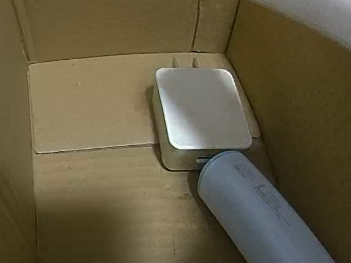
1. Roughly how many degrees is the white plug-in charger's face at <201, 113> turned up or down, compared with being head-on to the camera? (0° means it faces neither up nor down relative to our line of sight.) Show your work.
Normal (right, down, forward): (0.16, -0.50, -0.85)
Result: Up by 34 deg
